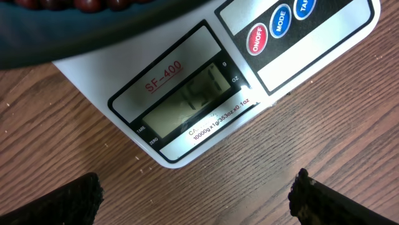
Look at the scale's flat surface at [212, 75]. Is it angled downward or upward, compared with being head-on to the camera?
Down

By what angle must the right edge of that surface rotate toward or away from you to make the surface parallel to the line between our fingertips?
Turn it toward me by 6 degrees

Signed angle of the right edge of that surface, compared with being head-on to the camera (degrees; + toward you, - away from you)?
-9

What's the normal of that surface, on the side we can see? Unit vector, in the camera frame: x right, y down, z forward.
x=0.10, y=0.39, z=-0.92

